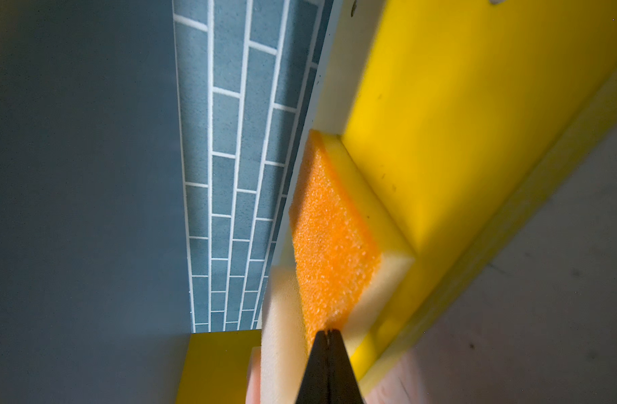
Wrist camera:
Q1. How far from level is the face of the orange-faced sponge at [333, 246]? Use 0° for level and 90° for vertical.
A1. 3 deg

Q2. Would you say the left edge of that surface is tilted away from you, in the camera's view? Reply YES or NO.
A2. YES

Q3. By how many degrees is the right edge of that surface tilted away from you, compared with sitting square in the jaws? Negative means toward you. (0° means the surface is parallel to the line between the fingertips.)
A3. -65

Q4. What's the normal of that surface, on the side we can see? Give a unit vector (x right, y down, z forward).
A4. x=-0.93, y=-0.12, z=-0.34

